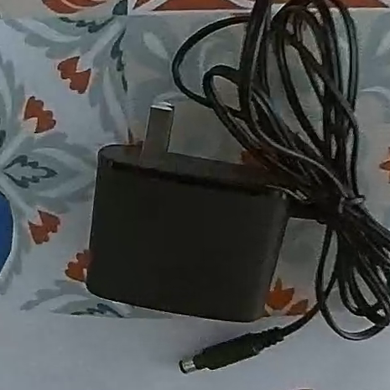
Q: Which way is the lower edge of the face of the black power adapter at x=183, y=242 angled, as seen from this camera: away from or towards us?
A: away
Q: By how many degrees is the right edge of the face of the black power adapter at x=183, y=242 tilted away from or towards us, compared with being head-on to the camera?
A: 5° towards
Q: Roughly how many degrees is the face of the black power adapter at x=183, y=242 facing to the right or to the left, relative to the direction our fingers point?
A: 3° left
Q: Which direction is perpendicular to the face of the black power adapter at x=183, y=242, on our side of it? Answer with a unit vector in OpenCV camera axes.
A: [-0.05, 0.29, -0.96]
